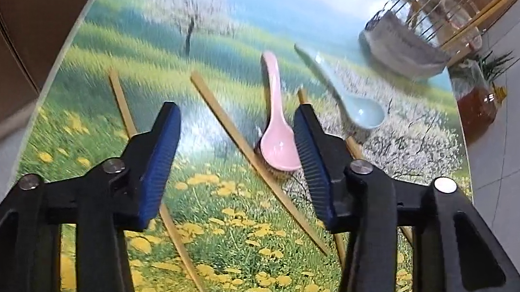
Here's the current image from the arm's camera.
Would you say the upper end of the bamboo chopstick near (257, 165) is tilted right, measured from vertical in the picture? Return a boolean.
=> False
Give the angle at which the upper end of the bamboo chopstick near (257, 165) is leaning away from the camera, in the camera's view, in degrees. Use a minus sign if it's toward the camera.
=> -3
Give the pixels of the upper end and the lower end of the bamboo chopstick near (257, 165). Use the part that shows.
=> (192, 72) and (327, 253)
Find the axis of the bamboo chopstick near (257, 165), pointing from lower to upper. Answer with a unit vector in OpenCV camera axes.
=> [-0.59, -0.81, 0.01]
